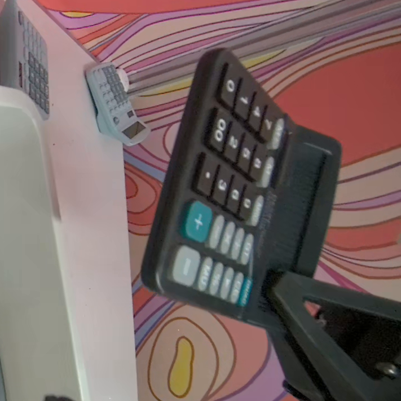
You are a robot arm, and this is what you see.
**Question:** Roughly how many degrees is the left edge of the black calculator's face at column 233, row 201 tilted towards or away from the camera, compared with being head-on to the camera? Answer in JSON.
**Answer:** {"direction": "towards", "degrees": 68}

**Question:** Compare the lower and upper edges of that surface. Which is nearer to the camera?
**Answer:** The upper edge

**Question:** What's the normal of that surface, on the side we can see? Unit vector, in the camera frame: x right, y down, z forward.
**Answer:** x=0.91, y=0.11, z=-0.41

